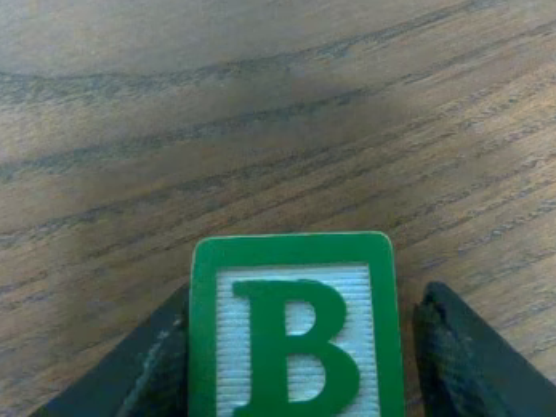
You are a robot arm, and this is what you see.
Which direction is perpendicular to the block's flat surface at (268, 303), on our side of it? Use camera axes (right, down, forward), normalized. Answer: [-0.08, -0.17, -0.98]
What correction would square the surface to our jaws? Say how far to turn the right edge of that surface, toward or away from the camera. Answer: turn it away from the camera by 2°
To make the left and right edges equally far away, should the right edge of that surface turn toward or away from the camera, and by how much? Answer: turn it away from the camera by 6°
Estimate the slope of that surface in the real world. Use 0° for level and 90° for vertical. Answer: 2°
